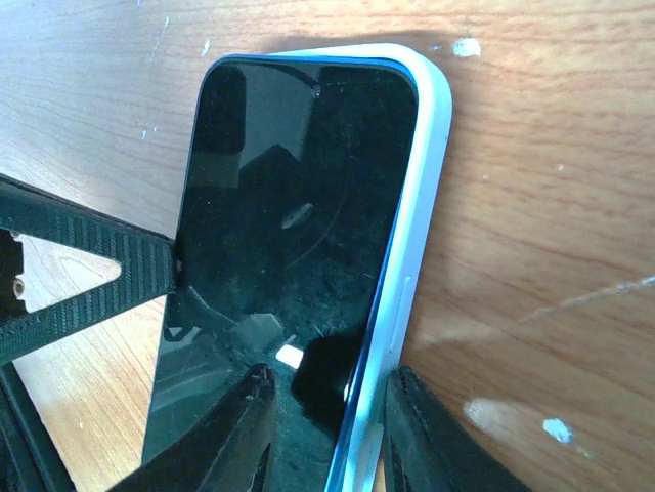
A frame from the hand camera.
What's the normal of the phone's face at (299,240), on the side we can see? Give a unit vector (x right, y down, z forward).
[-0.60, 0.00, -0.80]
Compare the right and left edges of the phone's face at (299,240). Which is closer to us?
Right
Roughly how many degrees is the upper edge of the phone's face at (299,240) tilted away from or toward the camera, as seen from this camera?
Away by 1 degree
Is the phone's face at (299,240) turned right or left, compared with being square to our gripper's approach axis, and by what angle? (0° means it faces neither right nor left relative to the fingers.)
Left by 39 degrees
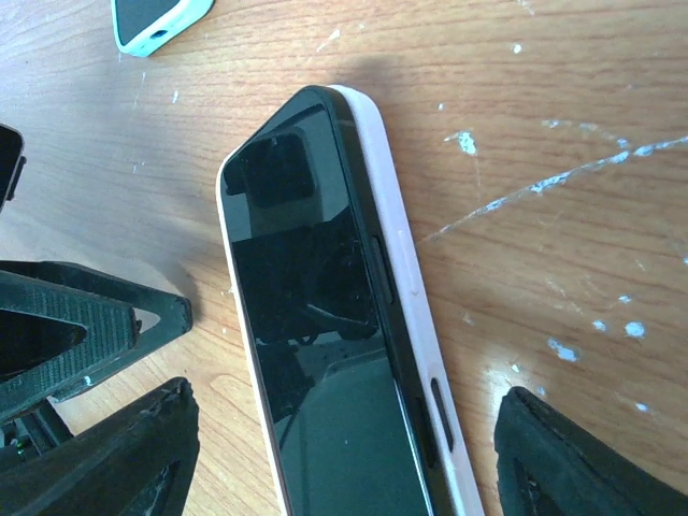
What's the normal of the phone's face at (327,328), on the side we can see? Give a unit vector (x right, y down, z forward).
[-0.71, 0.10, -0.70]
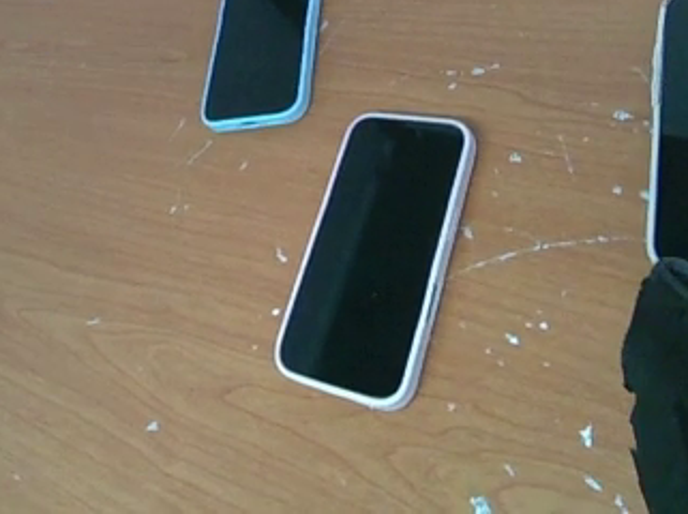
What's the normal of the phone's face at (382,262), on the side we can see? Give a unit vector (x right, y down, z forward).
[-0.41, -0.35, -0.84]
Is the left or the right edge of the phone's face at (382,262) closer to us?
Right
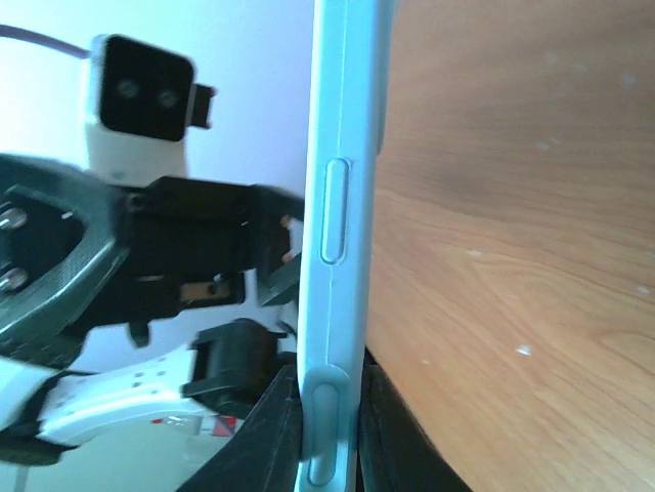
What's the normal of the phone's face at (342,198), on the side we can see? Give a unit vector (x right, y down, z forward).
[0.01, 0.08, -1.00]
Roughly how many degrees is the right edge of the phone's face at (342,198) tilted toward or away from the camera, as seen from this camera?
Away by 3 degrees
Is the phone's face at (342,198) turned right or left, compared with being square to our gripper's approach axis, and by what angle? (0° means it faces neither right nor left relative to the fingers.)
Right by 2 degrees
